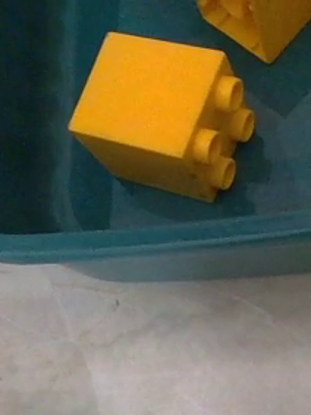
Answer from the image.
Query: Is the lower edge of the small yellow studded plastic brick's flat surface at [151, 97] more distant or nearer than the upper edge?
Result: Nearer.
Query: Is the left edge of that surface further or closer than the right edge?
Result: Further.
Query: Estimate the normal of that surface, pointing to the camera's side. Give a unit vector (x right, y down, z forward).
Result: [-0.35, -0.35, -0.87]
